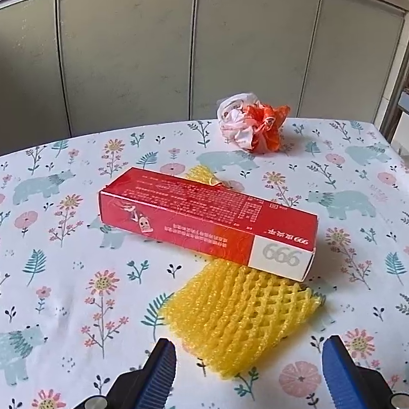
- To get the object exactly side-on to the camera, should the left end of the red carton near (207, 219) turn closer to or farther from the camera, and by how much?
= Turn it 16 degrees closer to the camera.
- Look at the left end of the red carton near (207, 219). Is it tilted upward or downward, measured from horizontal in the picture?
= Upward.
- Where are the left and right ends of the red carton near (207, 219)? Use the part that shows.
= (99, 191) and (316, 250)
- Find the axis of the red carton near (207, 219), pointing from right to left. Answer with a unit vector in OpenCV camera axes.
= [-0.93, -0.25, 0.26]
